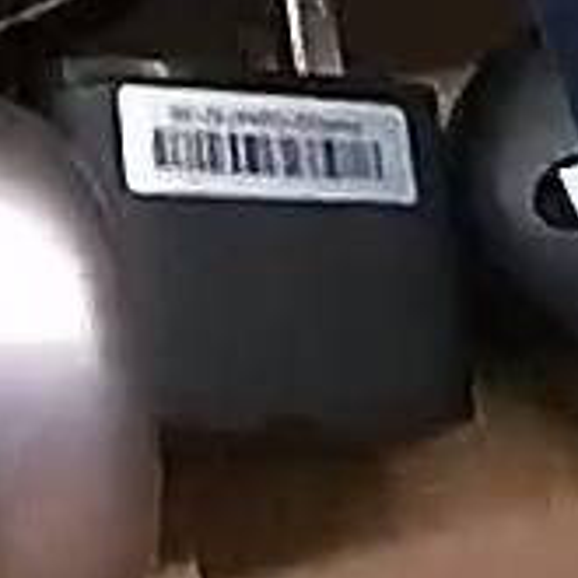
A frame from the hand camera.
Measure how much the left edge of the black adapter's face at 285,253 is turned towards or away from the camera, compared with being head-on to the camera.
Towards by 34°
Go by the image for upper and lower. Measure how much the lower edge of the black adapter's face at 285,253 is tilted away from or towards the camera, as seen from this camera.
Towards by 7°
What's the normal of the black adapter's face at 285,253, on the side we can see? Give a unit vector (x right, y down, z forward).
x=0.56, y=-0.09, z=-0.82
